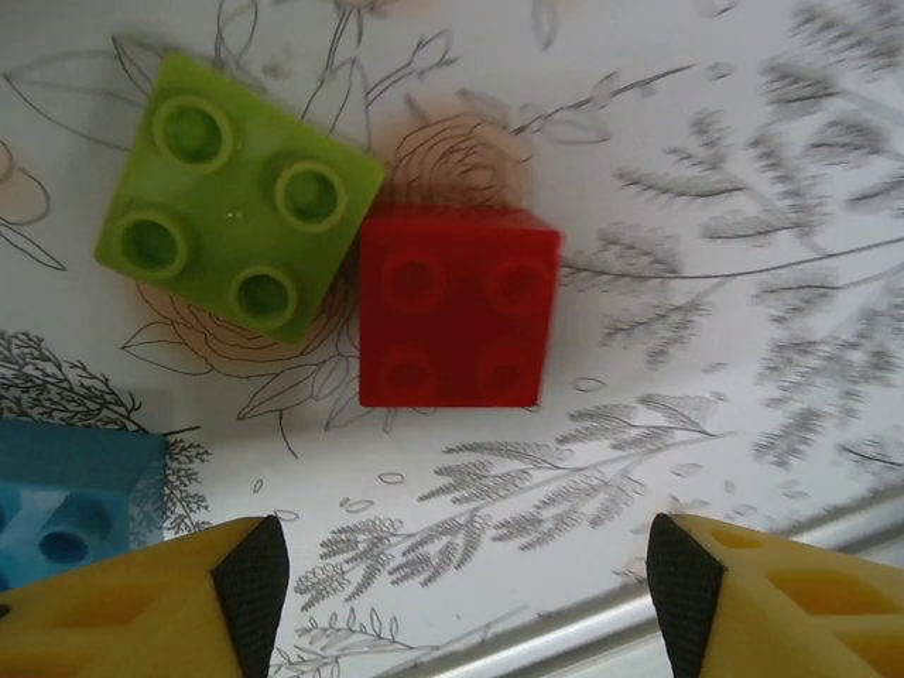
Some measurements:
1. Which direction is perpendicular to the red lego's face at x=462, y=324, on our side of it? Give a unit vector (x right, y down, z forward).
x=0.14, y=0.38, z=-0.91
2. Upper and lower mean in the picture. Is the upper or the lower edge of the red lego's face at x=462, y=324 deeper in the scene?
lower
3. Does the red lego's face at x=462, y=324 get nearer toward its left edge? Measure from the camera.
yes
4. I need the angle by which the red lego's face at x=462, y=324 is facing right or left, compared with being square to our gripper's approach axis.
9° right
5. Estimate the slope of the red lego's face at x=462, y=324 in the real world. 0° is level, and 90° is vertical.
1°
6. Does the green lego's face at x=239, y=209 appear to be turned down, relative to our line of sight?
yes
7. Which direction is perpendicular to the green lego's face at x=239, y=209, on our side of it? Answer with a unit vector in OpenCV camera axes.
x=0.14, y=0.36, z=-0.92
